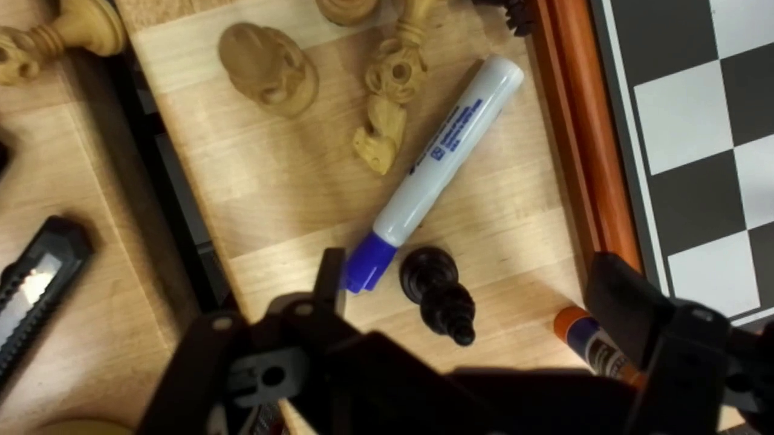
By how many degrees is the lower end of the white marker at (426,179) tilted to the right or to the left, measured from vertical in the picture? 35° left
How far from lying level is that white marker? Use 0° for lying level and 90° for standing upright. 3°
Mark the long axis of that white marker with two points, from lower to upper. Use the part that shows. (348,289) and (511,61)
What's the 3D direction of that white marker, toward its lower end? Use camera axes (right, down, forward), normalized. x=-0.57, y=0.81, z=0.16
